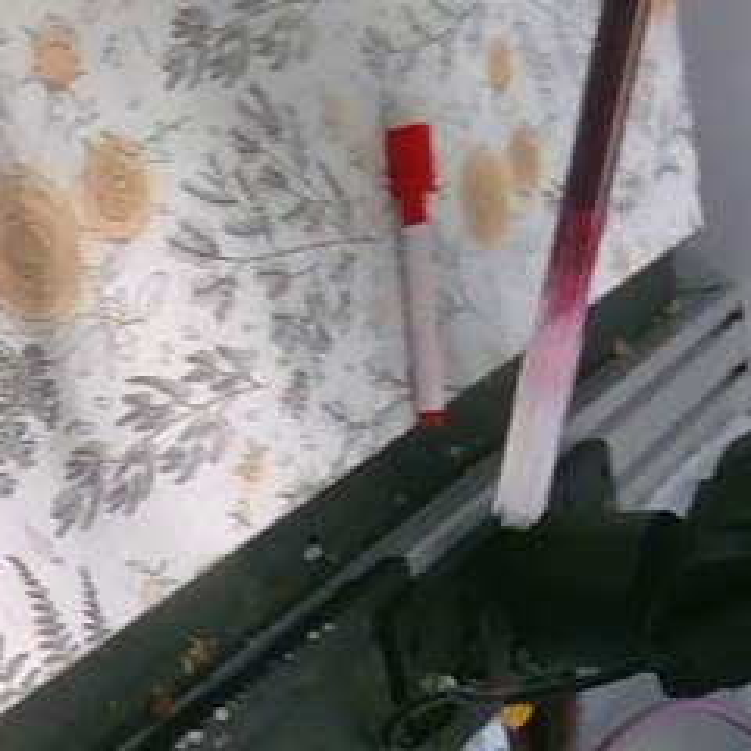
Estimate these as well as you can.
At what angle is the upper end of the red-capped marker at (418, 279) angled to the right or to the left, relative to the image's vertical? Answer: 4° left.
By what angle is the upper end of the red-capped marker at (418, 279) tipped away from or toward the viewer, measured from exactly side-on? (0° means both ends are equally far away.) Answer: 4° toward.
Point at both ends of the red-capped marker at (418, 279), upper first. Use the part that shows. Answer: (407, 123) and (429, 425)
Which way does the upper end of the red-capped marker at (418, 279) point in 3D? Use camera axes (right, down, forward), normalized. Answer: x=-0.11, y=-0.99, z=-0.12
